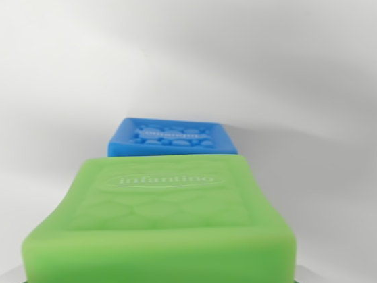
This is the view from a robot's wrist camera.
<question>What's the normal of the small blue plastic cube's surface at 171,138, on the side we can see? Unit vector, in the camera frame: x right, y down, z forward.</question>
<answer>(0.08, -0.96, -0.27)</answer>
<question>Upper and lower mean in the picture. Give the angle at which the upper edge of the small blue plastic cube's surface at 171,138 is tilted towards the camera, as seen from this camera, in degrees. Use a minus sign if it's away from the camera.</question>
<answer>-75</answer>
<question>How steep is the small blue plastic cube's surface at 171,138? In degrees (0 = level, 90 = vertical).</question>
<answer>89 deg</answer>
